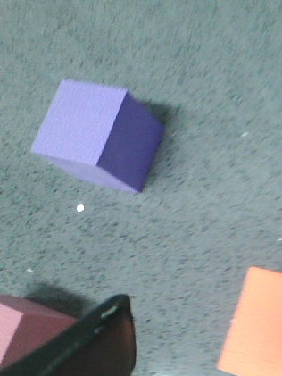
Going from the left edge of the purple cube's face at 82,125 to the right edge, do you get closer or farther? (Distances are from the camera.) Closer.
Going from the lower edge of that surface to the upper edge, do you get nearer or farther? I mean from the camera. Farther.
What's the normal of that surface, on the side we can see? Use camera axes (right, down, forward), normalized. x=-0.51, y=-0.31, z=-0.80
